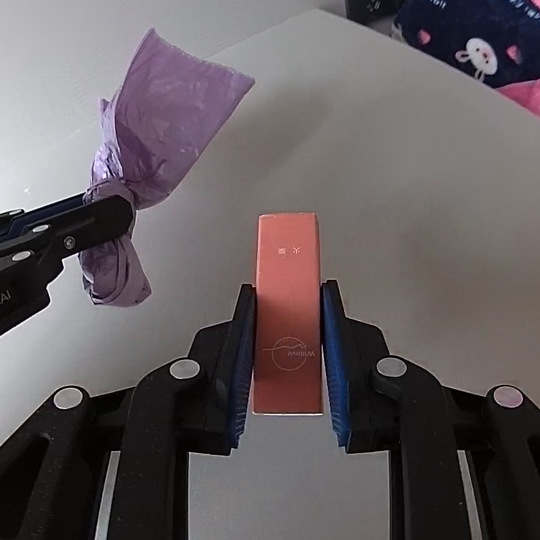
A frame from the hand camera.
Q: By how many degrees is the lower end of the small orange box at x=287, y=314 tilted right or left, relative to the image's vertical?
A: 0°.
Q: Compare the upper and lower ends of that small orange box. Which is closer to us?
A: Lower.
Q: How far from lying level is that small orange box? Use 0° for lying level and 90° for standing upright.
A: 9°.
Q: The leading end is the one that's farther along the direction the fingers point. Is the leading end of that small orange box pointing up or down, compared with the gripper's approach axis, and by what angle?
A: Up by 45°.
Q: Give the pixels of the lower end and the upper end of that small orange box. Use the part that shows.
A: x=287, y=414 and x=288, y=213
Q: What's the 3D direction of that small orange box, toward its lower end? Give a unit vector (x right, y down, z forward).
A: [-0.03, 0.94, -0.34]
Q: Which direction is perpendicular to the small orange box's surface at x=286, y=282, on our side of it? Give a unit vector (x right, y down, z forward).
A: [-0.09, -0.36, -0.93]
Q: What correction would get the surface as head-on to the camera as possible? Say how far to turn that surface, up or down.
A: Turn it down by 19°.
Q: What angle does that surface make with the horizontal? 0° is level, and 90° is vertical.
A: 11°.
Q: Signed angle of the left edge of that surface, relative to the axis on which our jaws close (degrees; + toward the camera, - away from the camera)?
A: -3
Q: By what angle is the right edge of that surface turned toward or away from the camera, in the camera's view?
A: Toward by 3°.
